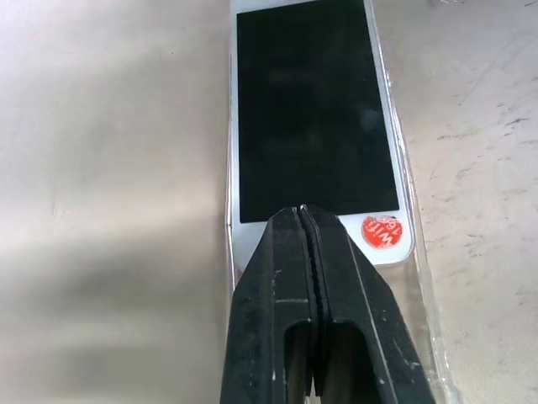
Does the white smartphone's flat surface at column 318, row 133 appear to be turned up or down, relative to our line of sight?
Up
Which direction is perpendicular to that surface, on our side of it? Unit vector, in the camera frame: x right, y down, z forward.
(-0.16, -0.34, -0.93)
